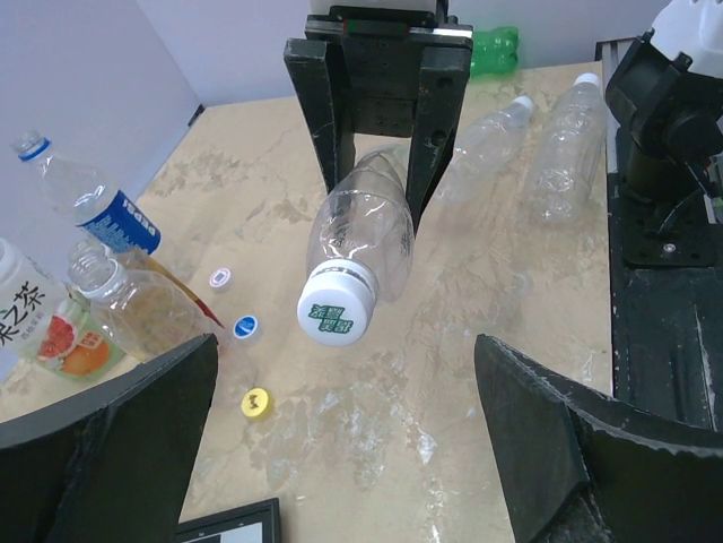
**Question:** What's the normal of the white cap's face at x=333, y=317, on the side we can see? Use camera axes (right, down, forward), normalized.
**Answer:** [-0.17, 0.41, -0.89]

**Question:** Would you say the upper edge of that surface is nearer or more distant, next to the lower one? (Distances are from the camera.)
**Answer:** Nearer.

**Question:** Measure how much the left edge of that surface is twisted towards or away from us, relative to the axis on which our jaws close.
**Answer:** 10° away.

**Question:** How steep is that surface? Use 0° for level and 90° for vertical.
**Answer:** 62°.

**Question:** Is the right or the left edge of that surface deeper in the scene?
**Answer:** Left.

